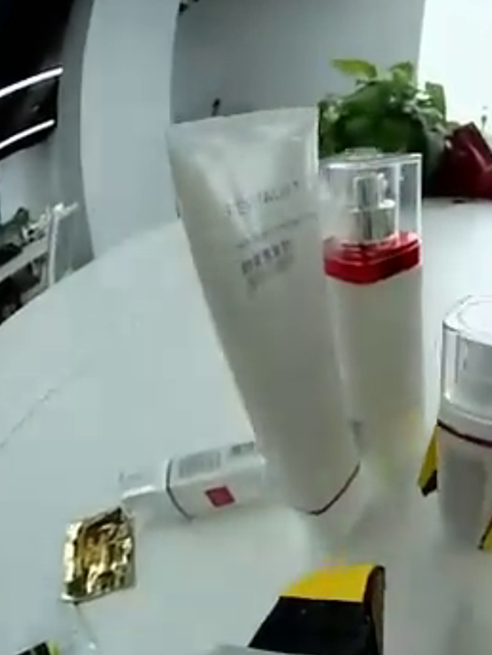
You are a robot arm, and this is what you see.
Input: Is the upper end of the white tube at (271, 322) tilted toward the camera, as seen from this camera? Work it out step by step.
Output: Ends: upper (246, 108); lower (339, 529)
Axis, lower to upper (right, down, forward): (-0.26, -0.89, -0.38)
Result: Yes.
